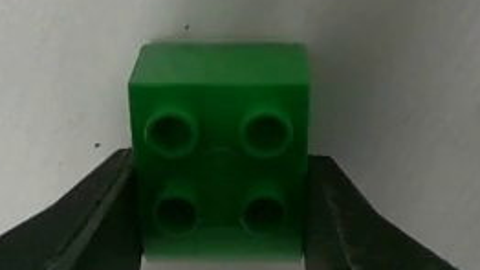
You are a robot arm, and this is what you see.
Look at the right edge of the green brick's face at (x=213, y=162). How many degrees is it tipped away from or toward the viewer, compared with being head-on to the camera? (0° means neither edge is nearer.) 3 degrees toward the viewer
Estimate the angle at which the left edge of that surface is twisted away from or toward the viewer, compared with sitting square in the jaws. 1 degree toward the viewer
